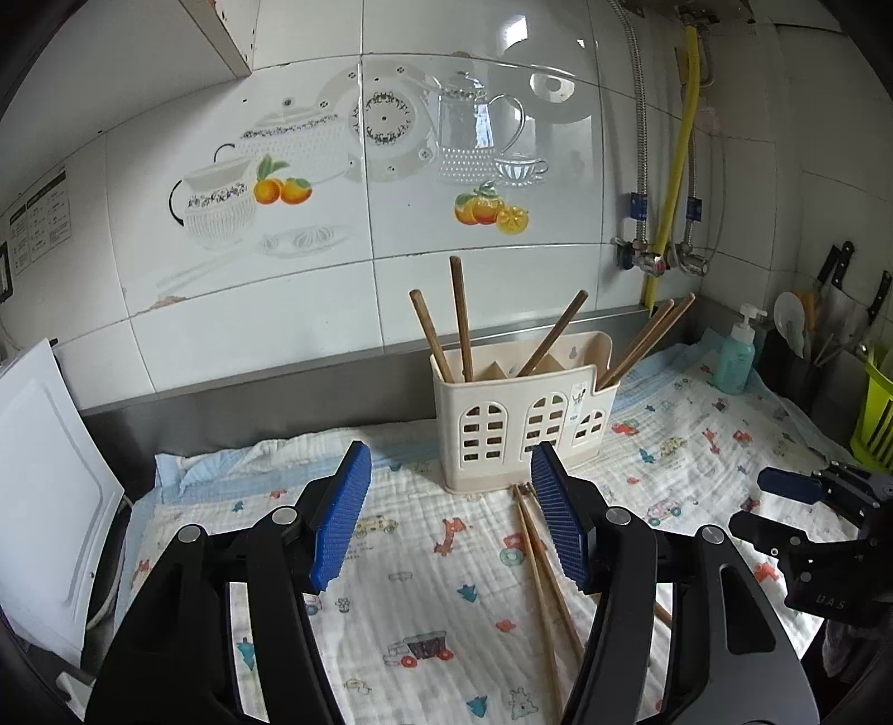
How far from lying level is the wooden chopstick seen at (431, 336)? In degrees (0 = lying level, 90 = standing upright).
66 degrees
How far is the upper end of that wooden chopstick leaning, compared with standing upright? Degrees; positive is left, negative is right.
13
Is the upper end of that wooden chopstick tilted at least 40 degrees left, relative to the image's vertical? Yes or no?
no
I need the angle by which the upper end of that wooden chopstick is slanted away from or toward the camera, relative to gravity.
21 degrees toward the camera
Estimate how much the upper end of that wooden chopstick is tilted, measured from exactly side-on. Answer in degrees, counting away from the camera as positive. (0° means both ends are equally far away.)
-46
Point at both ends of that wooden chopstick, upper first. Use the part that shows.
(413, 289) and (449, 383)
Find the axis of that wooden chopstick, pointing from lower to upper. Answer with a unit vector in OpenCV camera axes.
[-0.22, -0.61, -0.76]
